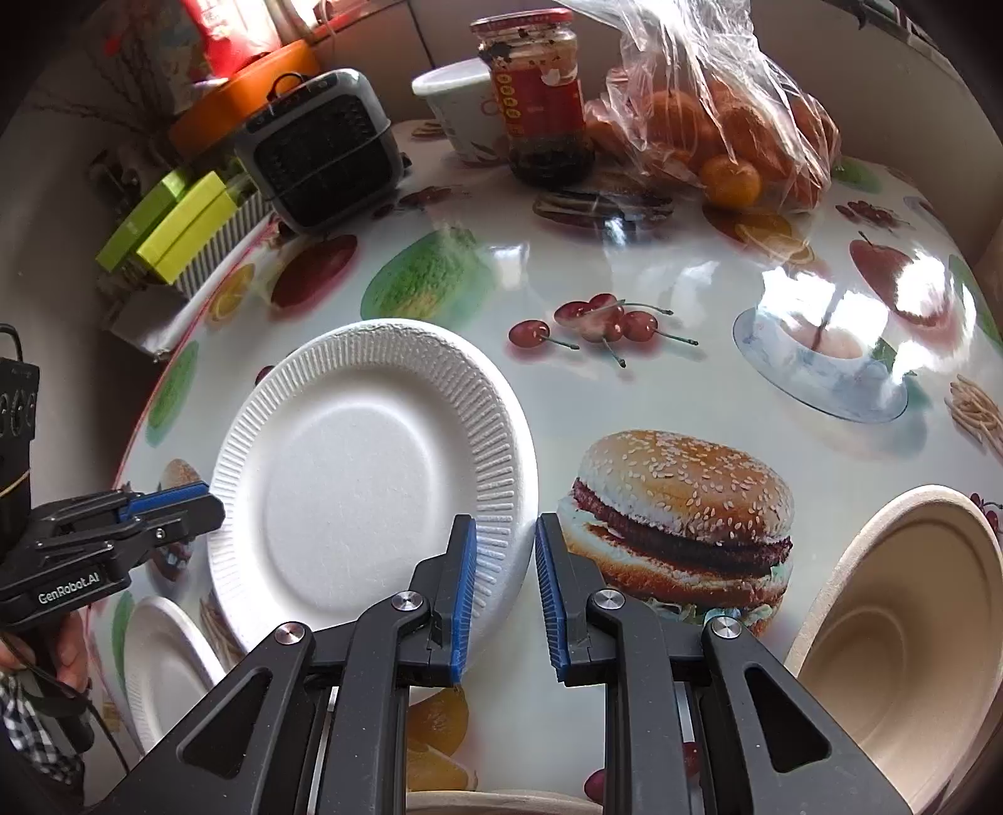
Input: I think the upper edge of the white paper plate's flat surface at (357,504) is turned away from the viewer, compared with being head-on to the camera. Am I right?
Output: yes
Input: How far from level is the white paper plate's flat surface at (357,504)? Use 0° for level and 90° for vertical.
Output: 4 degrees
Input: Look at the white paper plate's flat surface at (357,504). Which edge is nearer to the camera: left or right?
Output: the right edge
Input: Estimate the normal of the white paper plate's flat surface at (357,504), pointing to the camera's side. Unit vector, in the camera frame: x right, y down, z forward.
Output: [-0.23, -0.42, -0.88]
